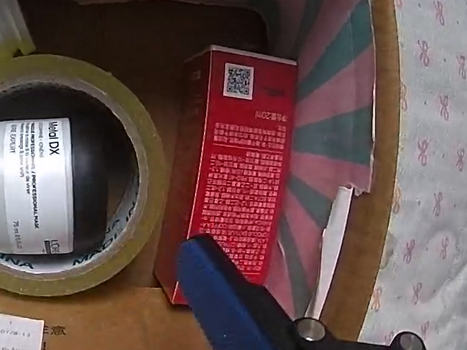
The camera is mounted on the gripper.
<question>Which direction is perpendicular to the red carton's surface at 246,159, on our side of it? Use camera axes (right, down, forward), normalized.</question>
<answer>x=0.39, y=0.12, z=-0.91</answer>
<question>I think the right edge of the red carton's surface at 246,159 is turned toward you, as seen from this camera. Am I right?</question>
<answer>no</answer>
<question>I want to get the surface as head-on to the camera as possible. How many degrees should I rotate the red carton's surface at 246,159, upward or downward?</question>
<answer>turn it upward by 5°</answer>
